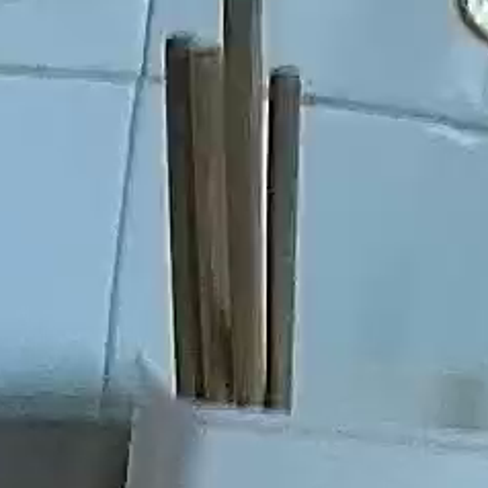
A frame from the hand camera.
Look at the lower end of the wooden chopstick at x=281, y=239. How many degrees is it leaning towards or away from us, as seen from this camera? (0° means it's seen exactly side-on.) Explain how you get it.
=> Ends: lower x=278, y=411; upper x=284, y=68
Axis, upper to lower (right, down, forward): (0.00, 0.88, 0.47)
Result: 28 degrees away.
